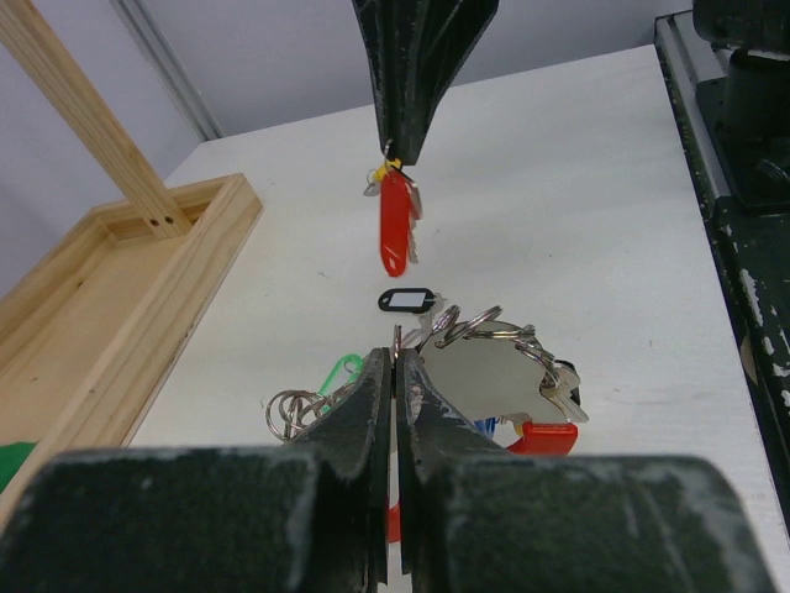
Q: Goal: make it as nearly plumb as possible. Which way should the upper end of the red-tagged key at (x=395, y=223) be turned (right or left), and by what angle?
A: turn it 19 deg left
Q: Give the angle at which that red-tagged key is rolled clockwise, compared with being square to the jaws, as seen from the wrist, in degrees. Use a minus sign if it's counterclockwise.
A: -2
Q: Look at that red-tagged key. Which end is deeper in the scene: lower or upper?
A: lower
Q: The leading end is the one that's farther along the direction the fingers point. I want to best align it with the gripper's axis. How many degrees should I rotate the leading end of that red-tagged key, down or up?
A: turn it 66 deg down
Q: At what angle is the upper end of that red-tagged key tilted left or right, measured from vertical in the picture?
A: 2 deg left
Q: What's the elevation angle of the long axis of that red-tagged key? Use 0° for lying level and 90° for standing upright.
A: 67 deg
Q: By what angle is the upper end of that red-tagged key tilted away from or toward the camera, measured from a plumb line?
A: 14 deg away
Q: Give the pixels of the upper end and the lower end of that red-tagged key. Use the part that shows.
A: (x=393, y=168) and (x=398, y=276)
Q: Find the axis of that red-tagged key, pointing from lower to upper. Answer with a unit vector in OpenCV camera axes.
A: x=-0.04, y=-0.89, z=-0.45
